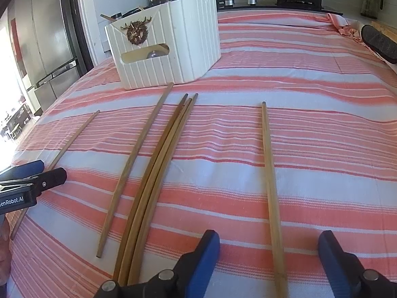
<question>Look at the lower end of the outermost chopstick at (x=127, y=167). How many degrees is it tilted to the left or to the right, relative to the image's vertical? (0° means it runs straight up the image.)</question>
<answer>23° to the left</answer>
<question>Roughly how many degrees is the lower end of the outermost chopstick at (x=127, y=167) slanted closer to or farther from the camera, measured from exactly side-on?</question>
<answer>42° closer to the camera</answer>
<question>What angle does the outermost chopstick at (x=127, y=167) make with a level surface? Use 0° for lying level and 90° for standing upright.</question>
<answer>0°</answer>
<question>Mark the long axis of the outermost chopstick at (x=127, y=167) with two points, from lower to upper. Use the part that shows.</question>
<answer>(x=99, y=258) and (x=173, y=83)</answer>
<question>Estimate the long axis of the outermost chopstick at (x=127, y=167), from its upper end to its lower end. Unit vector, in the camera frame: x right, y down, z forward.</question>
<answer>x=-0.16, y=0.69, z=-0.70</answer>
